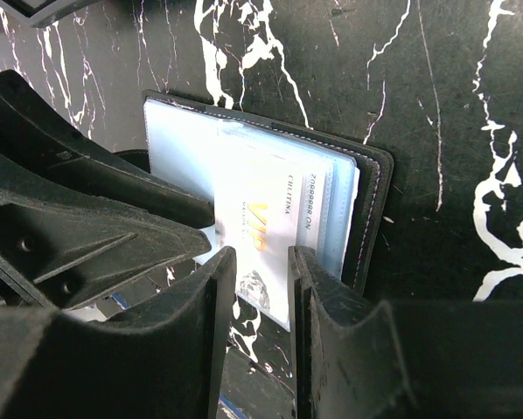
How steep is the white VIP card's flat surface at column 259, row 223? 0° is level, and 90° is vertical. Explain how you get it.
Normal (right, down, forward): x=-0.68, y=0.32, z=-0.65
Up: x=-0.69, y=0.31, z=-0.66
Result: 1 deg.
